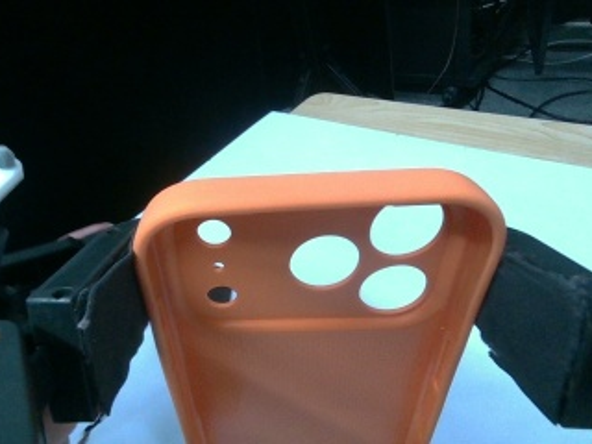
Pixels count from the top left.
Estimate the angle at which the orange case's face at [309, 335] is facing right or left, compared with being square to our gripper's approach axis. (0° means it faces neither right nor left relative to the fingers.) 1° left
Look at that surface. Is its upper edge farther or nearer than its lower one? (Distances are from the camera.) nearer
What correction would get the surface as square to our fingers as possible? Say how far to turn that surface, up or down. turn it 7° up
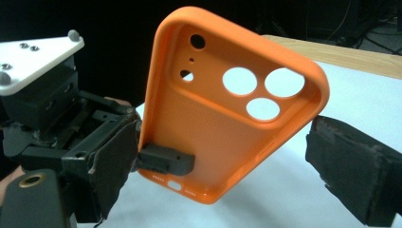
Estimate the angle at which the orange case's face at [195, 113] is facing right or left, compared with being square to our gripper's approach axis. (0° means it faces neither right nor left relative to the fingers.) 19° left
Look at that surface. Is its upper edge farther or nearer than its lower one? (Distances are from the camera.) nearer
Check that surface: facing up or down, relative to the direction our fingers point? down
